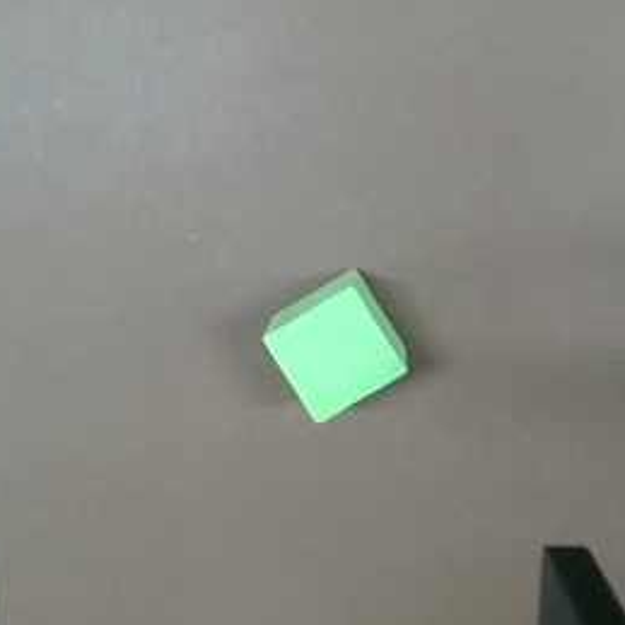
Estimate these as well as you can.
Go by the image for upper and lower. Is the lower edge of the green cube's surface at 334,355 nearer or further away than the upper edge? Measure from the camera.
further away
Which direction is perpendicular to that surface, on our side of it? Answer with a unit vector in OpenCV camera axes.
(-0.08, 0.17, -0.98)
